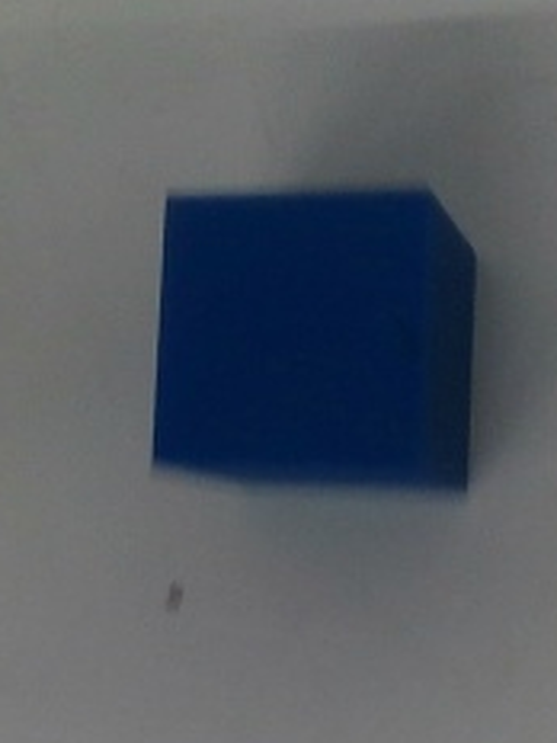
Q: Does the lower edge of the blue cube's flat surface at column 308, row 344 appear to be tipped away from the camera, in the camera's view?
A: no
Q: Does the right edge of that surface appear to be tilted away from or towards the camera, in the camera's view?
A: towards the camera
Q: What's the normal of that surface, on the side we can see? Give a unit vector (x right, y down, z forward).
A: [-0.34, -0.17, -0.93]
